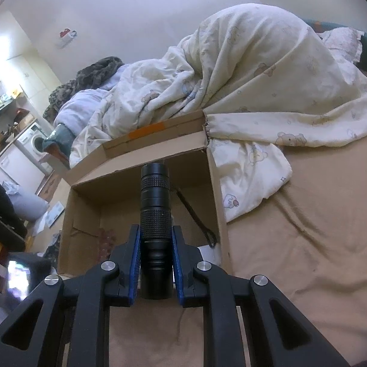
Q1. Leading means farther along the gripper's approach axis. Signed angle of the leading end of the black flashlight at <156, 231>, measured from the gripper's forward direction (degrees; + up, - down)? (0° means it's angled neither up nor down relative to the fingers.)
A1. 51

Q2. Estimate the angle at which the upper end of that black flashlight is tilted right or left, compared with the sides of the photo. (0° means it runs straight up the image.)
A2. 1° left.

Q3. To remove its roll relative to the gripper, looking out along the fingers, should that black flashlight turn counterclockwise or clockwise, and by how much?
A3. Turn it 1° clockwise.

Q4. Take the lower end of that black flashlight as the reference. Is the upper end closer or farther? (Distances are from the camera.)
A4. Farther.

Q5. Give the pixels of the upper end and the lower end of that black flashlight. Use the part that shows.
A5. <155, 162> and <157, 299>

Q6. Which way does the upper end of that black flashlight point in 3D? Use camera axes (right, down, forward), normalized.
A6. (-0.08, -0.91, 0.41)

